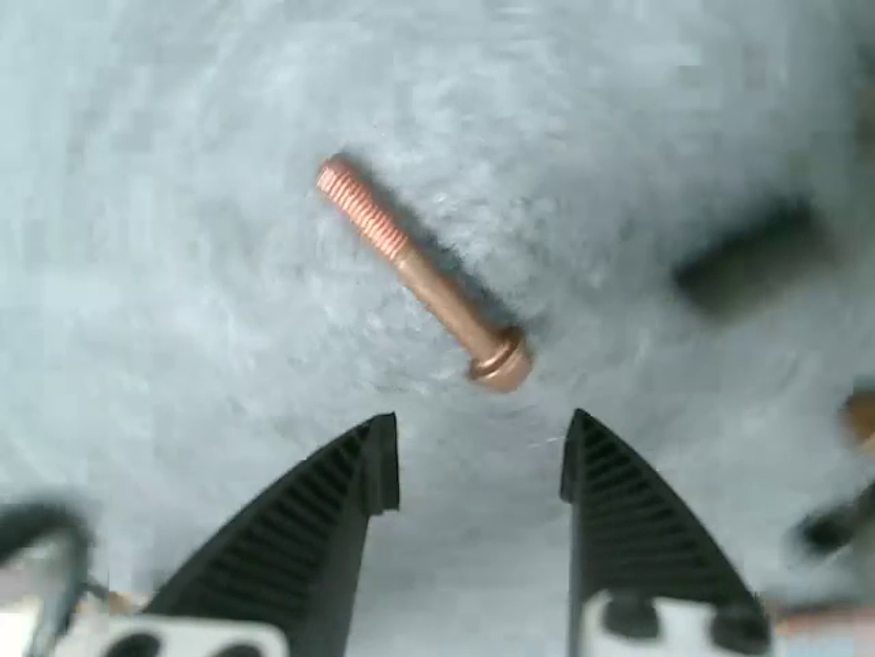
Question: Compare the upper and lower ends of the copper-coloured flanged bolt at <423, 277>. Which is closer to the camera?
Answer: The upper end

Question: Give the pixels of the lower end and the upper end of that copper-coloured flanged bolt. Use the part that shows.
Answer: <520, 383> and <321, 165>

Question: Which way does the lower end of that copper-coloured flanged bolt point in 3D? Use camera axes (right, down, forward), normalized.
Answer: (0.66, 0.70, 0.27)

